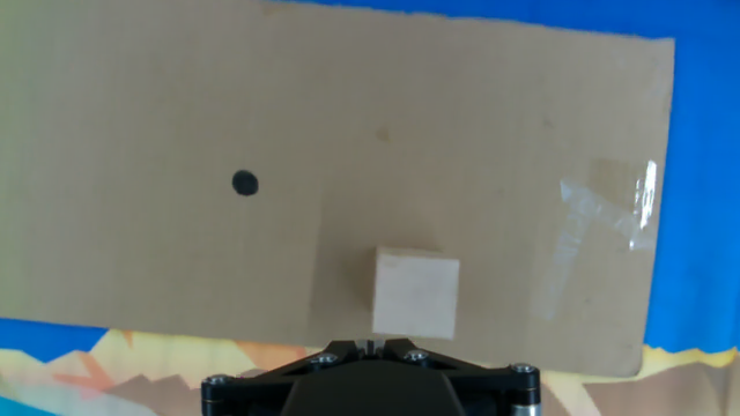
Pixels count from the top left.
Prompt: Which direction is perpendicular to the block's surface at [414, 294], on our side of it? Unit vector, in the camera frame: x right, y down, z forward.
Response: x=0.01, y=0.01, z=-1.00

